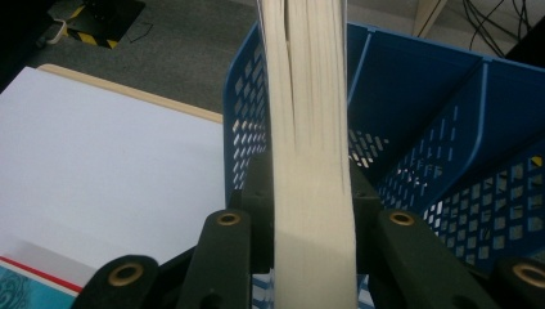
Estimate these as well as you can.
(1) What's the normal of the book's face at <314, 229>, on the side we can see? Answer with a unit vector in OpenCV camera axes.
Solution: [-0.01, -0.26, -0.97]
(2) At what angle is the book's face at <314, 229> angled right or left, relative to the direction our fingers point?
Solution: left by 1 degree
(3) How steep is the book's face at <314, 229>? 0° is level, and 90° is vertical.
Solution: 9 degrees
